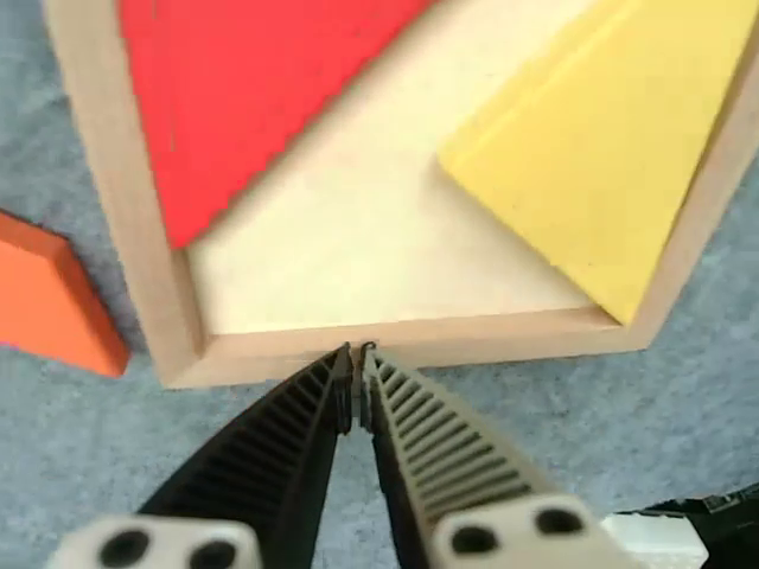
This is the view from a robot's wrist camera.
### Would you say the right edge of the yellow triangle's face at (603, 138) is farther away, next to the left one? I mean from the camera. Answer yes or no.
yes

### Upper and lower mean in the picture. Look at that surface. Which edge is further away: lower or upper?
lower

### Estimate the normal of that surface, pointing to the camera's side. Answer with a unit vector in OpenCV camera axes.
[0.15, 0.63, -0.76]

